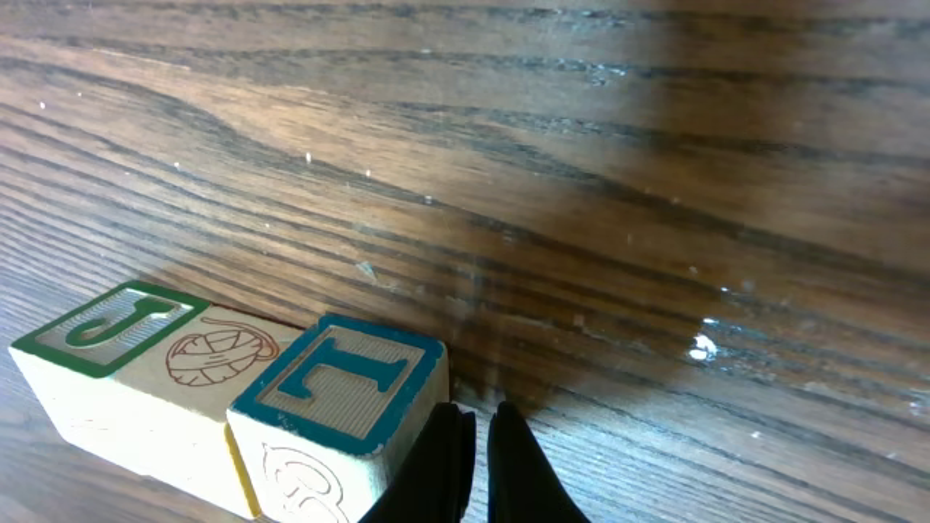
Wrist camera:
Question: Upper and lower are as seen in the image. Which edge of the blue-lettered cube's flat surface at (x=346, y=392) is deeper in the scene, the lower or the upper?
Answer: Upper.

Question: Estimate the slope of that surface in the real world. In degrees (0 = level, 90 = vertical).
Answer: 84 deg.

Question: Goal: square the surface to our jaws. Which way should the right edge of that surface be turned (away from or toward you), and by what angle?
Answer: Turn it away from me by 2 deg.

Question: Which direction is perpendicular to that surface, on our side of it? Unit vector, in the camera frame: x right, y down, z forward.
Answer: x=-0.02, y=-0.81, z=-0.58

